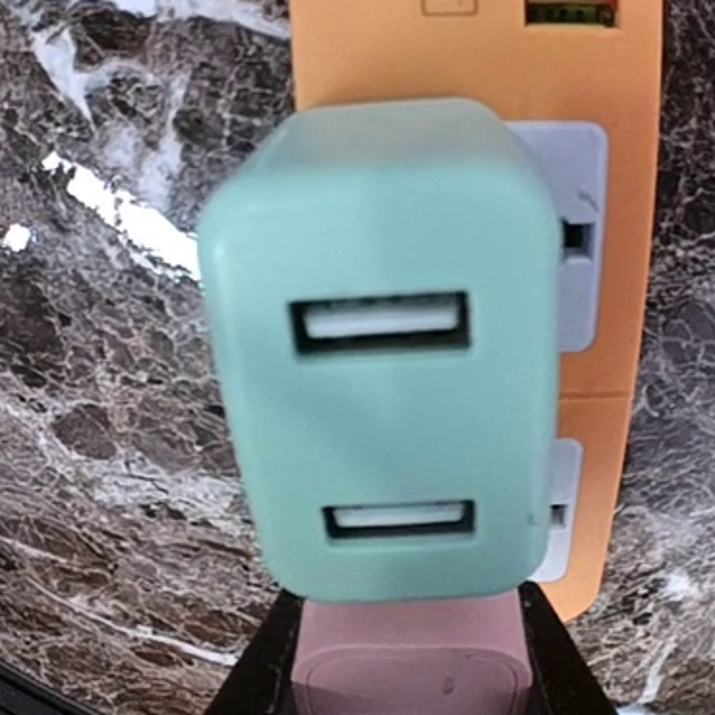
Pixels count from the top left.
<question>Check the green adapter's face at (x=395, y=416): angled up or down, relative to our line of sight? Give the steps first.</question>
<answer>Normal (right, down, forward): (-0.07, 0.46, -0.89)
Result: down</answer>
